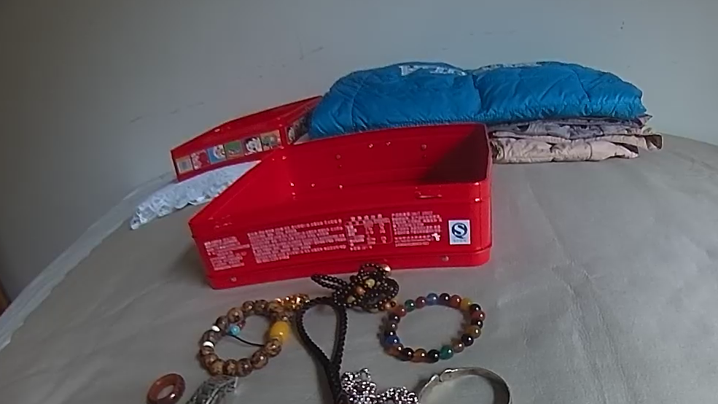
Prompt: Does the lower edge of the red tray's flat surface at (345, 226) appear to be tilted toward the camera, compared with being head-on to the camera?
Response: No

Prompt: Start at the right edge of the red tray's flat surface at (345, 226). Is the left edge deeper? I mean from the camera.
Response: Yes

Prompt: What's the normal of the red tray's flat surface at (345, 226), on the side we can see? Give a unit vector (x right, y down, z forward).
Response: x=-0.22, y=0.35, z=-0.91

